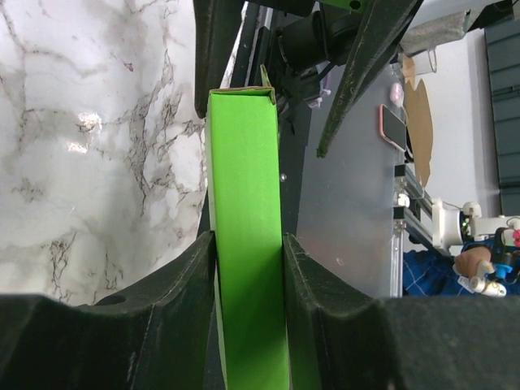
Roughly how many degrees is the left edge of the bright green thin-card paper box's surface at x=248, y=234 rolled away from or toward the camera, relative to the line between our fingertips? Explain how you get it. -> Normal (right, down, forward): [0.20, 0.02, -0.98]
Line between the fingertips: [1.00, 0.00, -0.01]
Result: 12° toward the camera
